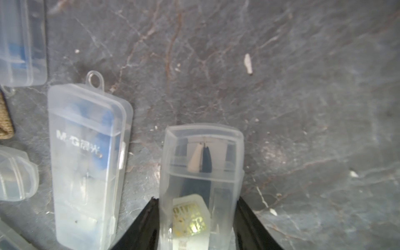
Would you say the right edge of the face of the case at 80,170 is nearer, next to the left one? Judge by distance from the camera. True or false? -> true
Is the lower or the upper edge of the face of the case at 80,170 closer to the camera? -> upper
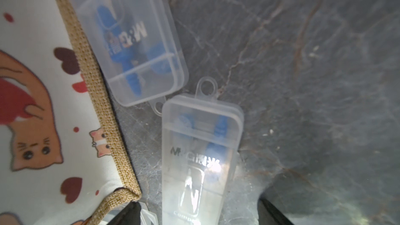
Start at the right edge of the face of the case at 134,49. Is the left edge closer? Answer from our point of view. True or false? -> false
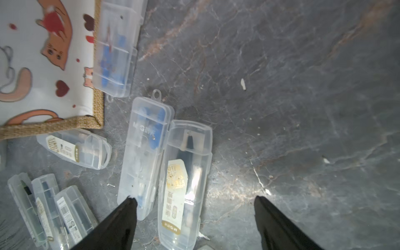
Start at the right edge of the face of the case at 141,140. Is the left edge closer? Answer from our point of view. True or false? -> false
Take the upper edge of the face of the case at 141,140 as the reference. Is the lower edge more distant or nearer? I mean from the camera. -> more distant
